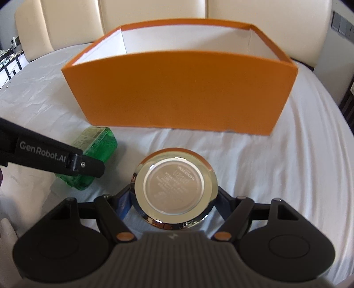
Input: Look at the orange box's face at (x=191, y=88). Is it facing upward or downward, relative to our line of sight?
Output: down
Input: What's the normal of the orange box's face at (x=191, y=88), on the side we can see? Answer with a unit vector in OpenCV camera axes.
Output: x=-0.13, y=0.76, z=-0.64
